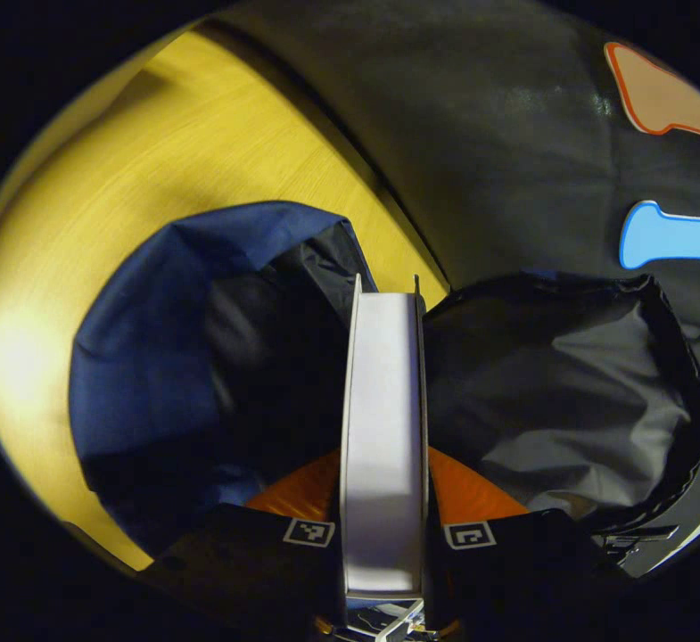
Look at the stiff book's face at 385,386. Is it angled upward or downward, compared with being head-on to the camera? upward
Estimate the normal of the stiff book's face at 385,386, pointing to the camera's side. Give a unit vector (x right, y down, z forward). [-0.06, -0.50, -0.86]
